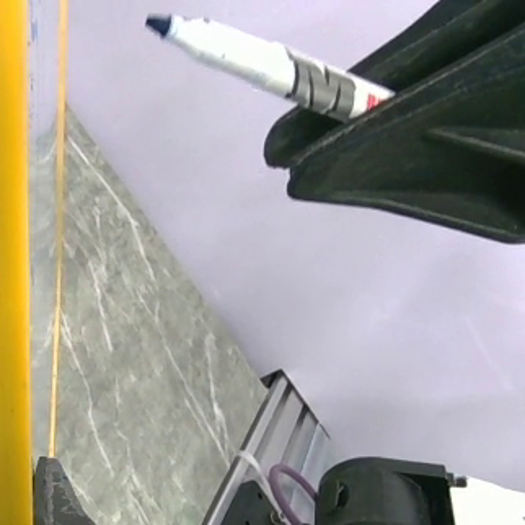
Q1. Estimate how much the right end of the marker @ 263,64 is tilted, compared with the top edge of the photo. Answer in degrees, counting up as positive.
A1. -22

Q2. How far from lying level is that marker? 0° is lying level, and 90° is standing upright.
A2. 15 degrees.

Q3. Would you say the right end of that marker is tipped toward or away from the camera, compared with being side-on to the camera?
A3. Away.

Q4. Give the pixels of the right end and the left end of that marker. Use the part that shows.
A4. 383,112 and 147,18

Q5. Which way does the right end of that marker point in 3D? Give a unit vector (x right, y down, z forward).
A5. (0.70, 0.16, 0.69)

